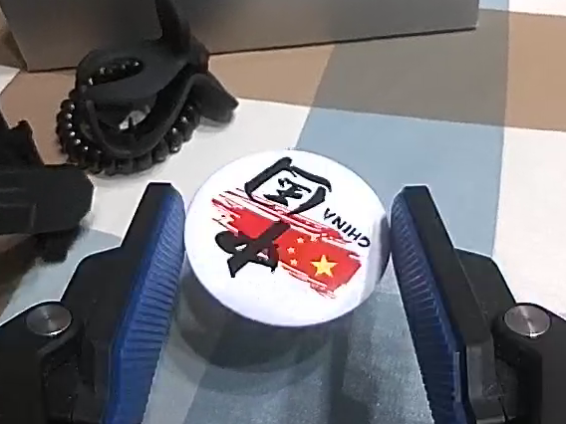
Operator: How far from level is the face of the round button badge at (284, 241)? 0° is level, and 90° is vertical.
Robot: 13°
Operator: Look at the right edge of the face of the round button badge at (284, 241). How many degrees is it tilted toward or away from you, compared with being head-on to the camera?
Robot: 3° away from me
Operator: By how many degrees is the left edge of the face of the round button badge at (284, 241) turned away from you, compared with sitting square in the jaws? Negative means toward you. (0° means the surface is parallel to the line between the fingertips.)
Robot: -3
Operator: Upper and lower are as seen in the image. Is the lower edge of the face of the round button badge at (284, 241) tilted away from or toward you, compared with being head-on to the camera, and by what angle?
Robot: 26° toward me
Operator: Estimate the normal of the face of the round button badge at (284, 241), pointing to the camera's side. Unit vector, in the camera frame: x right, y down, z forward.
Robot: [0.04, -0.47, -0.88]
